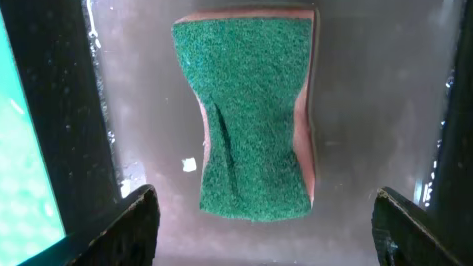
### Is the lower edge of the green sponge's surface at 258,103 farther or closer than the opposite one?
farther

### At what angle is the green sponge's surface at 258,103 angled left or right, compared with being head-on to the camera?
3° left

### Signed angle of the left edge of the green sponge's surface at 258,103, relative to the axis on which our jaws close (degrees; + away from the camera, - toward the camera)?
1

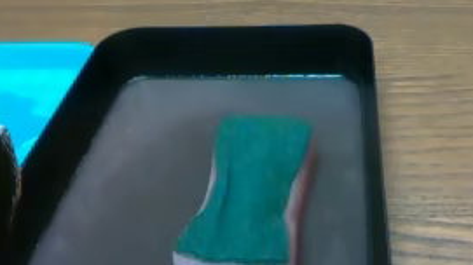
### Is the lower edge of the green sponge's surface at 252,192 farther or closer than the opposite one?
closer

